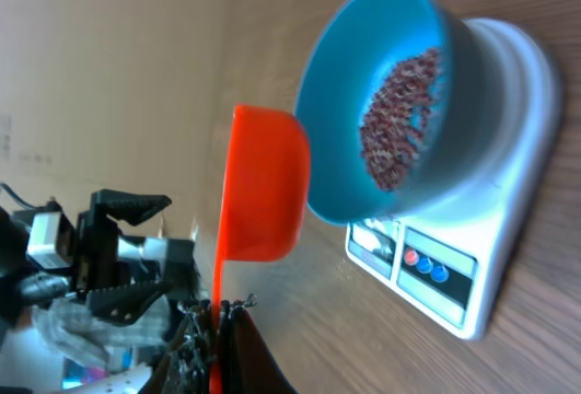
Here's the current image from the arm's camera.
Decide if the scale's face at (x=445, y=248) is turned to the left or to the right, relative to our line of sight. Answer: To the left
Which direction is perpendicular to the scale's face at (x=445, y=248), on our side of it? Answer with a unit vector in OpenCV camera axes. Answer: (-0.90, 0.01, -0.44)
